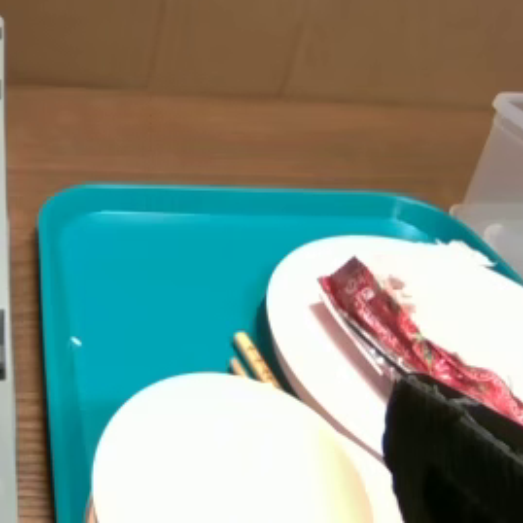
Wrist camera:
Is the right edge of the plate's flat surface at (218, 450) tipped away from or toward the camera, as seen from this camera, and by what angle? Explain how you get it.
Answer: Normal (right, down, forward): x=0.23, y=-0.77, z=-0.59
Result: 15 deg away
